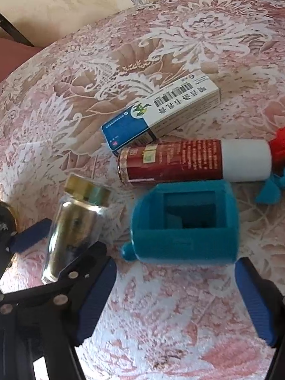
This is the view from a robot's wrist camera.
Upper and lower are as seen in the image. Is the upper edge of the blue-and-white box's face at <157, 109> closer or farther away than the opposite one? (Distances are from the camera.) Farther away
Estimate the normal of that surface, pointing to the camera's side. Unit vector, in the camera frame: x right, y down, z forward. x=-0.36, y=-0.20, z=-0.91
